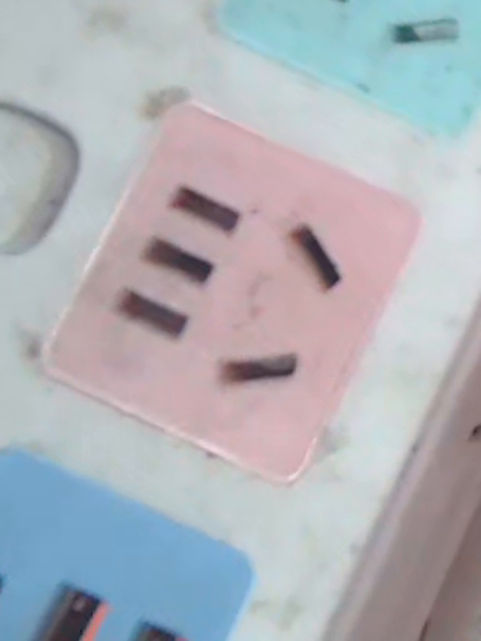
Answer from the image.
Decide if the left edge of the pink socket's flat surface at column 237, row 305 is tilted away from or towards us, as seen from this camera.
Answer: away
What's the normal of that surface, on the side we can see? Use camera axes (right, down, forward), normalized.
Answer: (-0.52, 0.00, -0.85)
